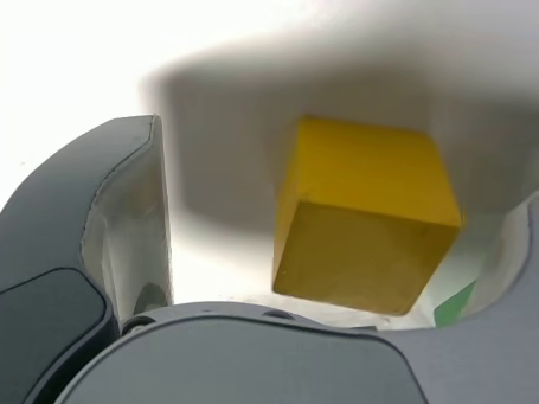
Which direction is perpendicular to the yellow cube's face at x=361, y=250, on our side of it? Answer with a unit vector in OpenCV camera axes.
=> x=-0.03, y=0.62, z=-0.78
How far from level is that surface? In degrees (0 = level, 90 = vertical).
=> 5 deg
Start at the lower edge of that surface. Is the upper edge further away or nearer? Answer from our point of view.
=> nearer
